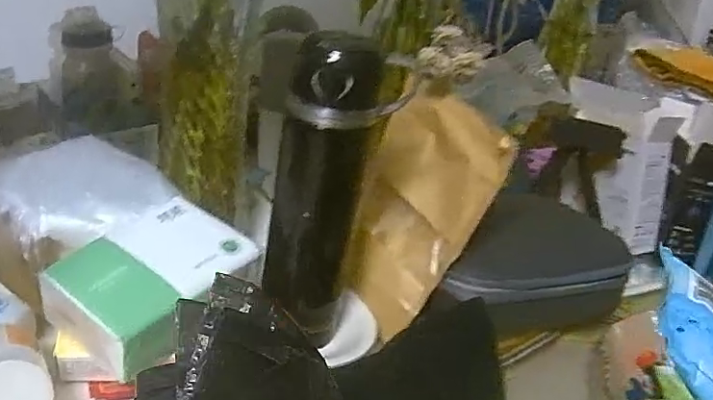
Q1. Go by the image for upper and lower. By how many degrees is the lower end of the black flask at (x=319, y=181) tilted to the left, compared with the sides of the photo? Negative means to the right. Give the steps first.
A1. Ends: lower (x=284, y=330); upper (x=352, y=33)
Result: 13

